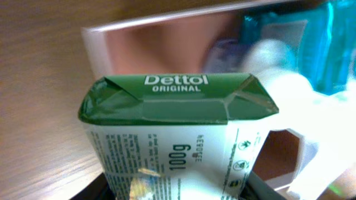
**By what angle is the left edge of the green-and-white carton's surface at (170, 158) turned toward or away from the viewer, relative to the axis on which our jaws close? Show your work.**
Normal (right, down, forward): (0.01, 0.56, -0.83)
Line between the fingertips: (1.00, 0.01, 0.00)
Result: 1 degree toward

